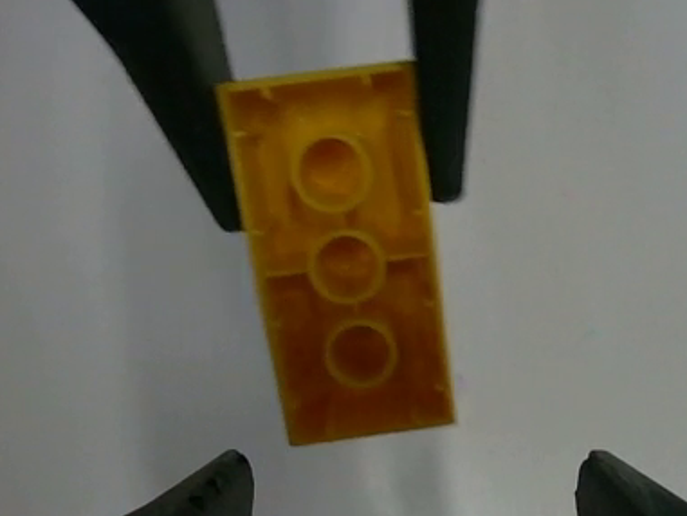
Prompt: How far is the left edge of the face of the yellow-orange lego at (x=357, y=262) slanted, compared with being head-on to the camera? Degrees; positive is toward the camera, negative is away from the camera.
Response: -1

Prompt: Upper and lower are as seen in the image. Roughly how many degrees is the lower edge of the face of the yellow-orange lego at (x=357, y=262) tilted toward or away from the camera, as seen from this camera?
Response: 7° away.

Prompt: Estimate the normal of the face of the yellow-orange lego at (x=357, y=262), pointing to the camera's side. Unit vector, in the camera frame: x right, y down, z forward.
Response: [-0.03, 0.11, -0.99]

